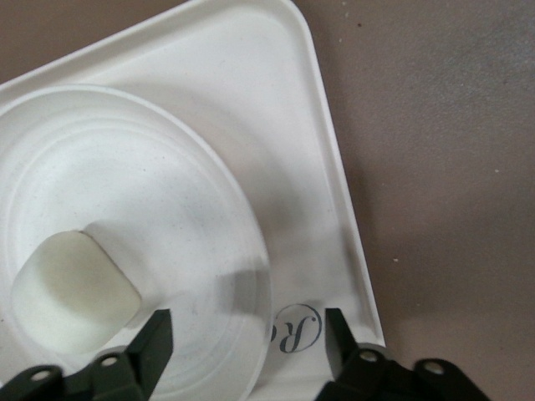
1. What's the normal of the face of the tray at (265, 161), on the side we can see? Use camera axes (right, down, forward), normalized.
[-0.23, 0.16, -0.96]
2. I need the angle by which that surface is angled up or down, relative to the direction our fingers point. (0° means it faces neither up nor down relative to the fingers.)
3 degrees down
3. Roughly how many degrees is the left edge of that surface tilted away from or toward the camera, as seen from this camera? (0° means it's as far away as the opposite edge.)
13 degrees away from the camera
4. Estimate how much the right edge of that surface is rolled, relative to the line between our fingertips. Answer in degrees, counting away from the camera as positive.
-13
